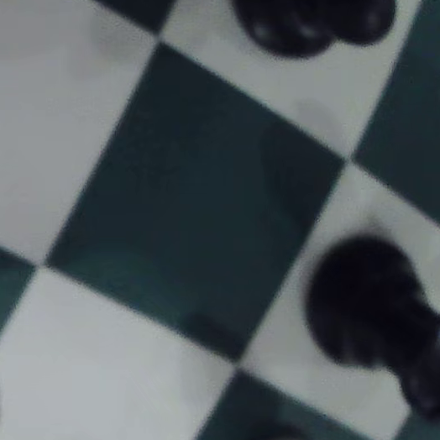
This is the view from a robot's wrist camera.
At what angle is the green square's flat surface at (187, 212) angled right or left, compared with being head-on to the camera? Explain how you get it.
Normal (right, down, forward): x=0.34, y=0.25, z=-0.91
Result: right by 18°
